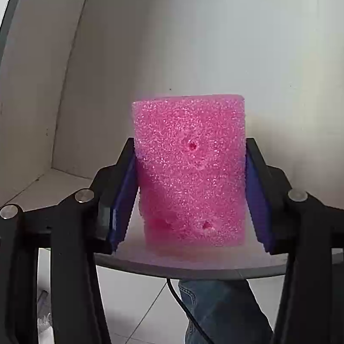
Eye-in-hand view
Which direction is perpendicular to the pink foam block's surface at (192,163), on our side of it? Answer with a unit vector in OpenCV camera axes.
[-0.13, 0.31, -0.94]
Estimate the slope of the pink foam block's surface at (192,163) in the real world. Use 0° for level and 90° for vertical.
12°.
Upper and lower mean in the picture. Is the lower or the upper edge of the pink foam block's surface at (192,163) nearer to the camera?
Upper.
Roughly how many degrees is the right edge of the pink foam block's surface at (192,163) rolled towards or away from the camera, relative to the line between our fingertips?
5° towards.
